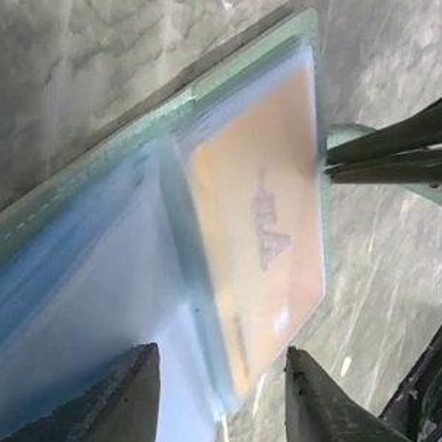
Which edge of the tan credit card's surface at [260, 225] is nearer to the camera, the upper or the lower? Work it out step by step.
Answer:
Normal (right, down, forward): [0.79, 0.21, -0.57]
Result: upper
